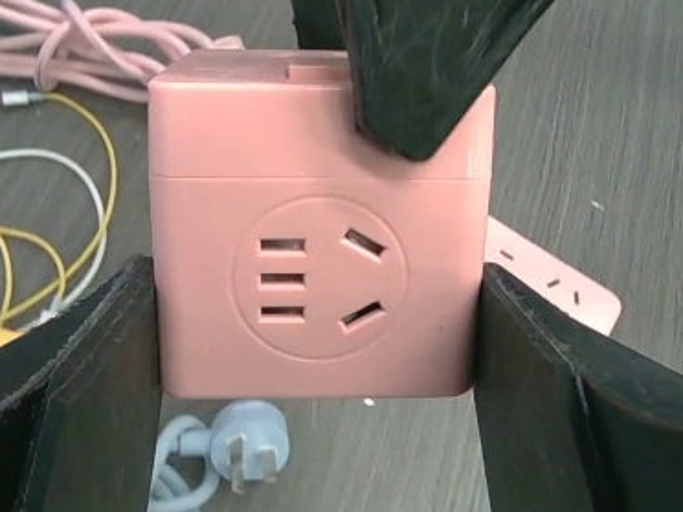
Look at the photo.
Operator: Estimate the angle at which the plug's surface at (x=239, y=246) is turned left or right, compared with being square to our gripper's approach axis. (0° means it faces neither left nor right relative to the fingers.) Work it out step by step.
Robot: Normal (right, down, forward): [0.04, 0.33, -0.94]
Fingers: [-0.01, -0.82, 0.57]
Result: right by 1 degree
